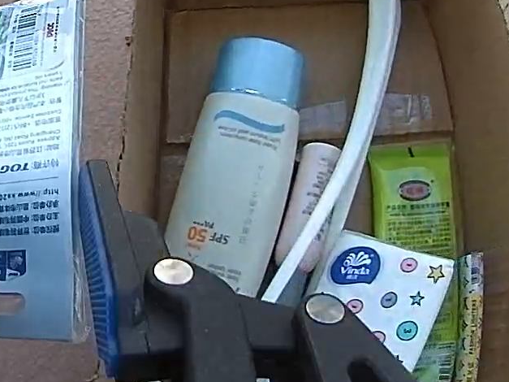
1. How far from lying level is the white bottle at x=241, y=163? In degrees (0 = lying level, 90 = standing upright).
3 degrees
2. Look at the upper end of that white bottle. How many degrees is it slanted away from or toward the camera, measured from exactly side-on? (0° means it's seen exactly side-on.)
16 degrees away
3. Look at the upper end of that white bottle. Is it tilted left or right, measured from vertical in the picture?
right
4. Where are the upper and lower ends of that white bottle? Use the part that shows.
x=267, y=38 and x=204, y=285
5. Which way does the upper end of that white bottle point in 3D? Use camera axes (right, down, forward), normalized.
x=0.23, y=-0.95, z=0.21
